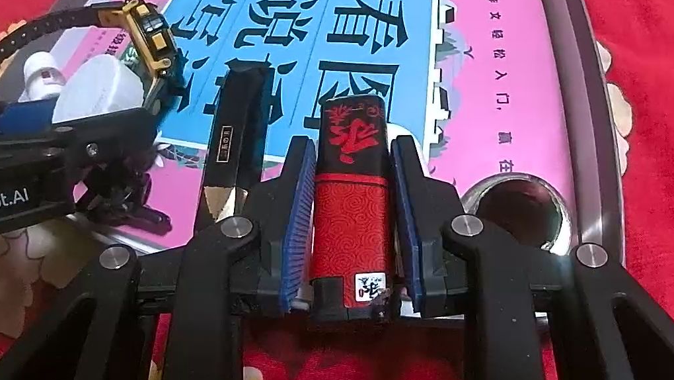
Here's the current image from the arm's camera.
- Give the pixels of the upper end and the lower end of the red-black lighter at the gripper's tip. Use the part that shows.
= <354, 94> and <351, 319>
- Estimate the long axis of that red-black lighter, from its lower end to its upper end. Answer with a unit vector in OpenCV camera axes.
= x=0.03, y=-0.90, z=0.44
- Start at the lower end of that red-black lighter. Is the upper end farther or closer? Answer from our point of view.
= Farther
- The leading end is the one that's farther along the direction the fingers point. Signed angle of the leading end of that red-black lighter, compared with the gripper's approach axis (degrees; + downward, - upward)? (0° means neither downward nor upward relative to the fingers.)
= -29
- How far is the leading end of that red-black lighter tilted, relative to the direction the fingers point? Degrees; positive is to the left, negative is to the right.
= 0
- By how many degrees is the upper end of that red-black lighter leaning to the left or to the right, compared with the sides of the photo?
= To the right by 1 degree
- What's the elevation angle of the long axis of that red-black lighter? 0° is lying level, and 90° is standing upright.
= 6 degrees
